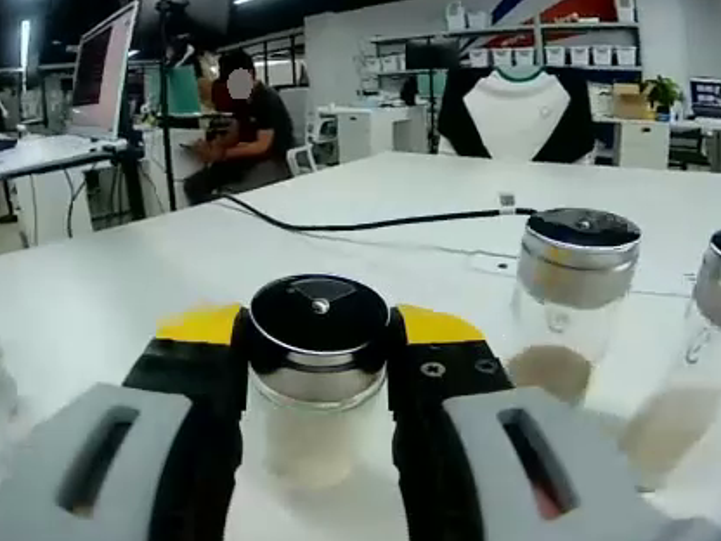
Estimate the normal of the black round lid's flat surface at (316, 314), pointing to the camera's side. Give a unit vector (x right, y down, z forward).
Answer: (0.10, -0.83, -0.55)
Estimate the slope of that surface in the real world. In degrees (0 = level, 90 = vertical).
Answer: 9°
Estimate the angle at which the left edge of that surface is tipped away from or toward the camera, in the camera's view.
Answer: 5° toward
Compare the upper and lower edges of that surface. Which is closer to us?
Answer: Lower
